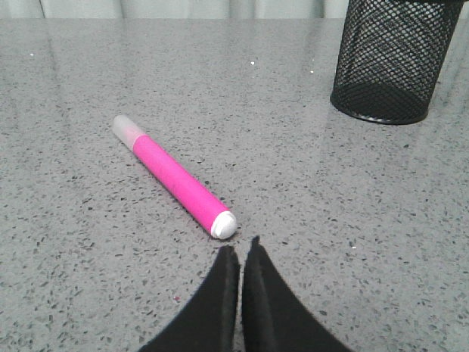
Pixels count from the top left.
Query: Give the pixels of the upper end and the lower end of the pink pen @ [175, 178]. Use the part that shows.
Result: [115, 117] and [231, 235]
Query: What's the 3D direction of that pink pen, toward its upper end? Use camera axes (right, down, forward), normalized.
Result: x=-0.58, y=-0.48, z=0.66
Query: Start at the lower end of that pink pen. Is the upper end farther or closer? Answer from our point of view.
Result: farther
